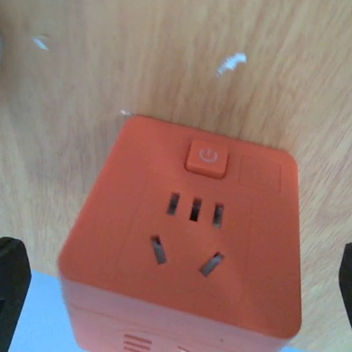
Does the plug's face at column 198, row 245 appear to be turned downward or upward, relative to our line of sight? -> upward
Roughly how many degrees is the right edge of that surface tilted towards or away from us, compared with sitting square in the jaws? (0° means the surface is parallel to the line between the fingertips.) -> away from us by 8 degrees
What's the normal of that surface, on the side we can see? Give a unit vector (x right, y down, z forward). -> (0.13, -0.61, -0.78)
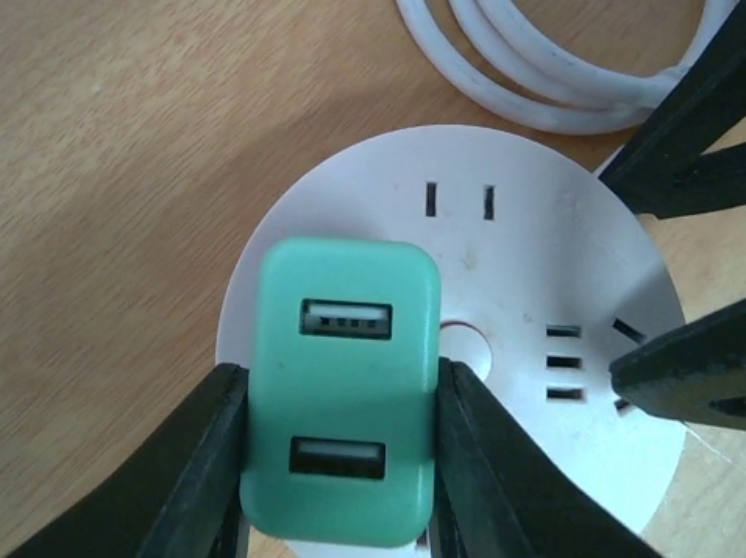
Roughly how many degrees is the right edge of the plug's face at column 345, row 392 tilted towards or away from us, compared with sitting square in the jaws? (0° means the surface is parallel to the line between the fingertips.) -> towards us by 1 degree
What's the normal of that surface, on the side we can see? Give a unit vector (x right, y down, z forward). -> (0.03, -0.02, -1.00)
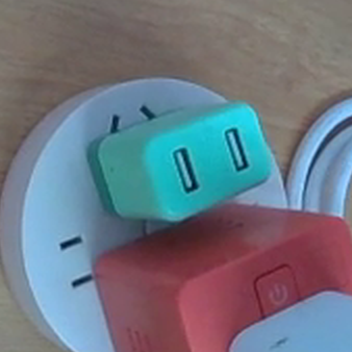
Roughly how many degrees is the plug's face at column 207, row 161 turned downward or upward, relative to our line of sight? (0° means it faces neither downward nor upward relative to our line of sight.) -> upward by 2 degrees
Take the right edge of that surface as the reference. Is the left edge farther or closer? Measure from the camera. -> closer
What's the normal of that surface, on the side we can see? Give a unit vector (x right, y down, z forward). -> (0.47, -0.01, -0.88)
